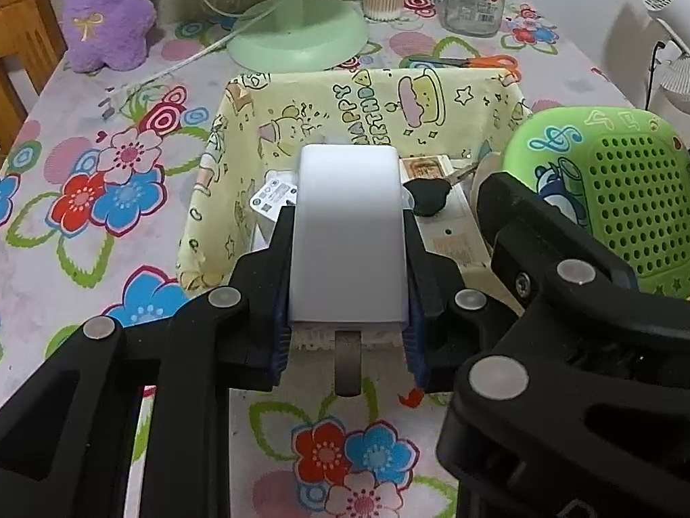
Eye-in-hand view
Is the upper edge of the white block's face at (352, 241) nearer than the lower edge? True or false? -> False
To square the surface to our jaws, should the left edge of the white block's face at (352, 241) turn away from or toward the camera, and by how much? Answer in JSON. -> {"turn": "none", "degrees": 0}
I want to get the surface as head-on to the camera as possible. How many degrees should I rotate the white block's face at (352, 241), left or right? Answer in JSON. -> {"turn": "left", "degrees": 2}
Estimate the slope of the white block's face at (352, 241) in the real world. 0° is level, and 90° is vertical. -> 14°
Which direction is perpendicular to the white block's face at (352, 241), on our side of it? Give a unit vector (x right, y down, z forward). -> x=0.02, y=-0.27, z=-0.96
